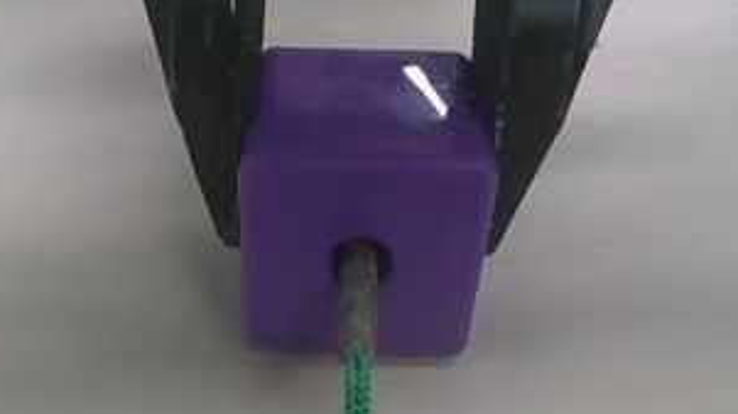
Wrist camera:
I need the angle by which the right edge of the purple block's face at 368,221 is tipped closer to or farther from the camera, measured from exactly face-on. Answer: 3 degrees farther from the camera.
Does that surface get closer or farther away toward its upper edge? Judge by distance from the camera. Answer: Closer.
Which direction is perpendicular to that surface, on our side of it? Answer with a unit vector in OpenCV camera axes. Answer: x=0.04, y=0.51, z=-0.86
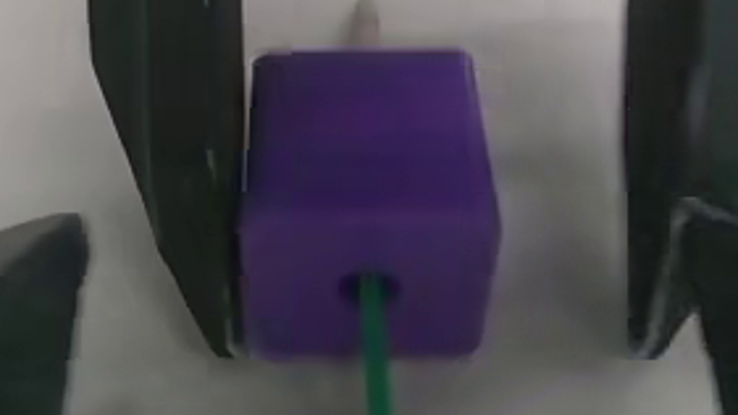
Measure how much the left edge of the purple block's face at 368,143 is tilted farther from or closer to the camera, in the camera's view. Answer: 5 degrees closer to the camera.
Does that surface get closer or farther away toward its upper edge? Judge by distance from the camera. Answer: Farther away.
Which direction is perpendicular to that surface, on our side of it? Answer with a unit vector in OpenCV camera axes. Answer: x=0.05, y=-0.70, z=-0.72
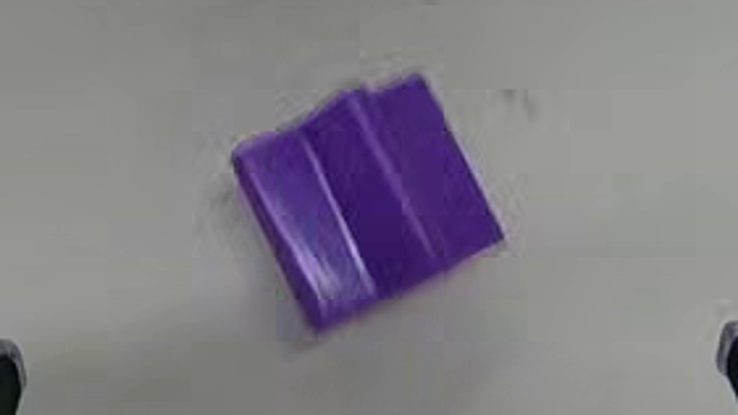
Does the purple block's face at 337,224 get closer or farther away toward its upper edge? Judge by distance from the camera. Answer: Farther away.
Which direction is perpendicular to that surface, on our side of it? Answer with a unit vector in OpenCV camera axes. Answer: x=0.14, y=-0.16, z=-0.98
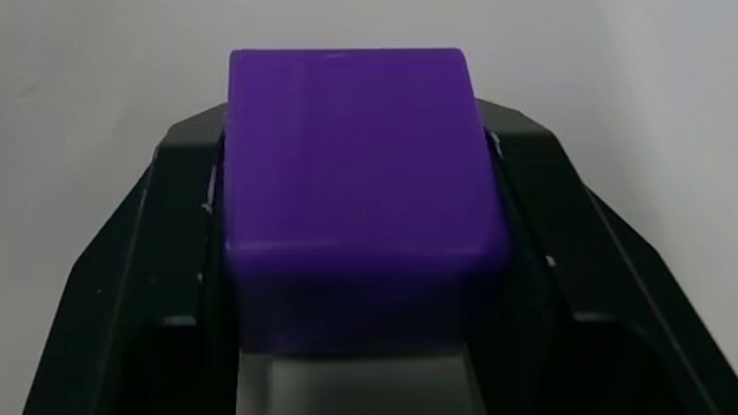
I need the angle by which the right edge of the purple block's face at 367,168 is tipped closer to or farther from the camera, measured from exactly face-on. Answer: 7 degrees farther from the camera.
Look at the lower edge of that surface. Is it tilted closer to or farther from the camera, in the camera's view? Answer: Closer to the camera.
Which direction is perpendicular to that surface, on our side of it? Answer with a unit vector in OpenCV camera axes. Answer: x=0.11, y=-0.46, z=-0.88
